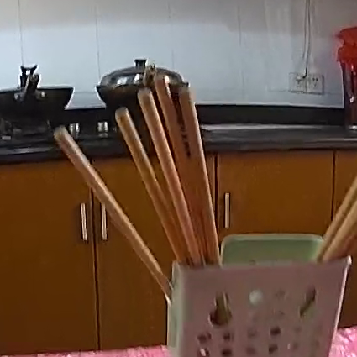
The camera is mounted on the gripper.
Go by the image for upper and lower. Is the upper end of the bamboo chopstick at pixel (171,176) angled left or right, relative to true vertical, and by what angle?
16 degrees left
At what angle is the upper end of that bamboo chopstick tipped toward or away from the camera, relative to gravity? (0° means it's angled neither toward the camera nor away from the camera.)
29 degrees toward
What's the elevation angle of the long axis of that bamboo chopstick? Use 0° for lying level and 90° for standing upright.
58 degrees
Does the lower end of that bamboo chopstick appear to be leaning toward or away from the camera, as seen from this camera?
Away
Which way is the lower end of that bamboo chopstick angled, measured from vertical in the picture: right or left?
Right
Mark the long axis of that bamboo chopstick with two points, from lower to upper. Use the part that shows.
(198,265) and (142,88)
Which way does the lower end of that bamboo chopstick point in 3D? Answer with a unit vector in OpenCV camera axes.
(0.23, 0.77, 0.60)
